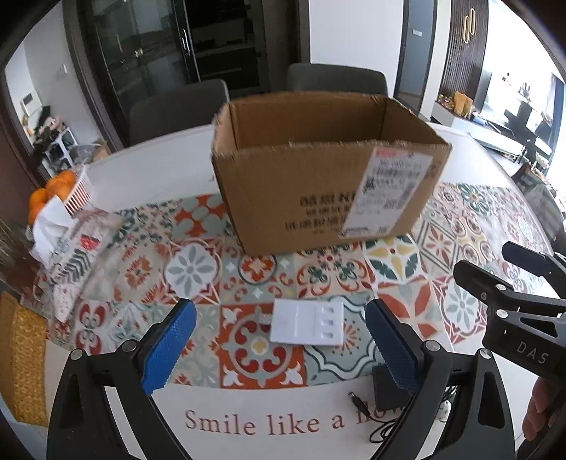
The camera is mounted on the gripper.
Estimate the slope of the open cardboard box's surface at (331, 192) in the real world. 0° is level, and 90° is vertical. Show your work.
Normal (right, down, forward): (0.12, 0.79, -0.60)
Up: (-0.05, -0.60, -0.80)
Result: 90°.
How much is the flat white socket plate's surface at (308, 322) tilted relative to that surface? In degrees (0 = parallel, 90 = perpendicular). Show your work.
Normal (right, down, forward): (-0.03, -0.60, -0.80)
Other normal: (0.12, 0.79, -0.60)
Result: 90°.
